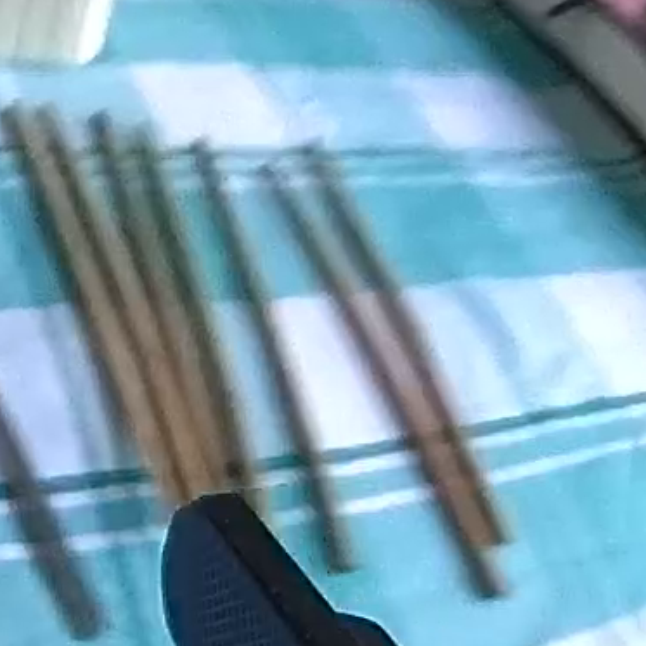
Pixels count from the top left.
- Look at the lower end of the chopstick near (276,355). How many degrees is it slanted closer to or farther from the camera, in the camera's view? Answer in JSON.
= {"direction": "closer", "degrees": 41}
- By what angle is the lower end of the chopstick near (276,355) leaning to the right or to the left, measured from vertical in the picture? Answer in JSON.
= {"direction": "right", "degrees": 19}
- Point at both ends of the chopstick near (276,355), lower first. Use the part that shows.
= (344,573) and (194,141)
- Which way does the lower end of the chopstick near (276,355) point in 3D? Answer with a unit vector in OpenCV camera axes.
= x=0.31, y=0.70, z=-0.64
